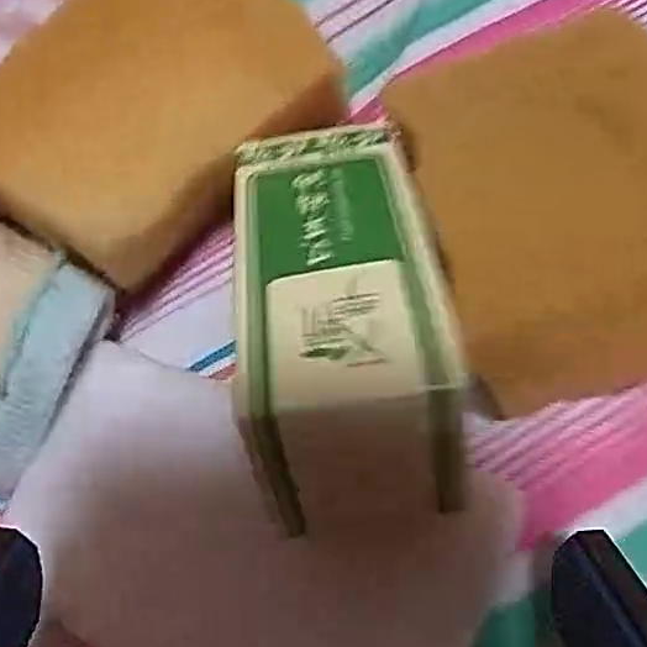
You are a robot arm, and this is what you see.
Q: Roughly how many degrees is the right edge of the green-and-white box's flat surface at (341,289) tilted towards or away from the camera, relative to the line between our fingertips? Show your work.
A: Normal (right, down, forward): x=-0.15, y=-0.69, z=-0.71
Line between the fingertips: x=1.00, y=0.00, z=0.04
Result: Towards the camera by 10 deg
